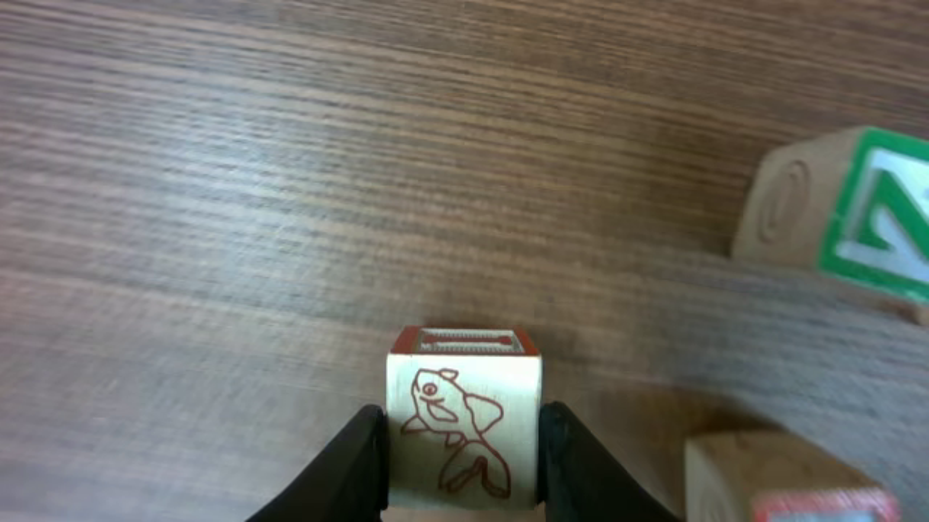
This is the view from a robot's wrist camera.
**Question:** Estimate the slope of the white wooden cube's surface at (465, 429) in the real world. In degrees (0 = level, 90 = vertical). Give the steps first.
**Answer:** Normal (right, down, forward): [-0.01, -0.01, -1.00]
Up: [-0.03, 0.04, -1.00]
Result: 3°.

